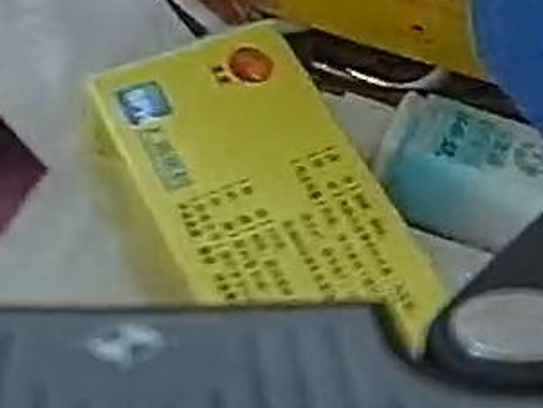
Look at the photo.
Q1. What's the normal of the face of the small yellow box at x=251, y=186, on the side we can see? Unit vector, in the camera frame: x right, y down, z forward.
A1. x=0.10, y=-0.52, z=-0.85

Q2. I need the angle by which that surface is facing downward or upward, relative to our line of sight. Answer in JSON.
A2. {"direction": "up", "degrees": 32}

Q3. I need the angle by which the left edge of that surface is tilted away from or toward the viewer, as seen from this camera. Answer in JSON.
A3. {"direction": "toward", "degrees": 6}

